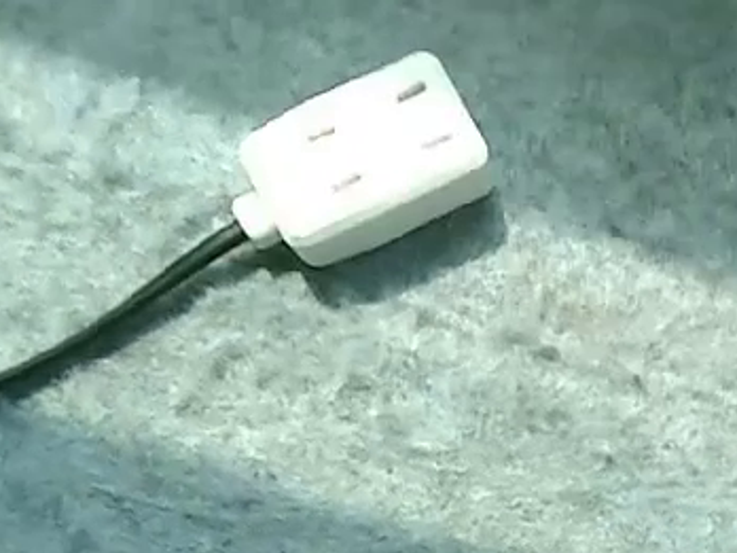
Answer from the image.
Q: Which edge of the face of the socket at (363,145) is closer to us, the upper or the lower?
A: The lower edge
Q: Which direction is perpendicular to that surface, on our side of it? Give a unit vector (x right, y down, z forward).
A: x=-0.20, y=-0.29, z=-0.94
